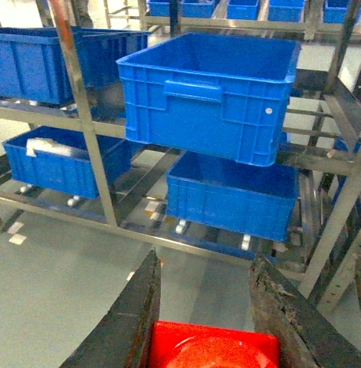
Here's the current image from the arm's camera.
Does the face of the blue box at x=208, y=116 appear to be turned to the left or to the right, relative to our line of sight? To the left
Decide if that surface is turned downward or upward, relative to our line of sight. Downward
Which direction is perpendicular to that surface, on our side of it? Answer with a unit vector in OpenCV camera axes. x=-0.32, y=0.55, z=-0.77
